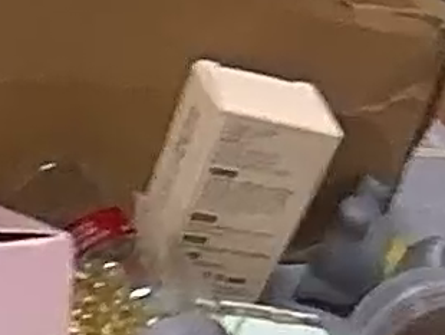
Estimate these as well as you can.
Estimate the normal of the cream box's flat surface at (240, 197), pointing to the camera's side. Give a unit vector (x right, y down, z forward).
(0.30, 0.61, -0.74)
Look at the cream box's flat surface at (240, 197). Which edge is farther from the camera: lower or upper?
Lower
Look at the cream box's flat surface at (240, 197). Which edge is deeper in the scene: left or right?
Right
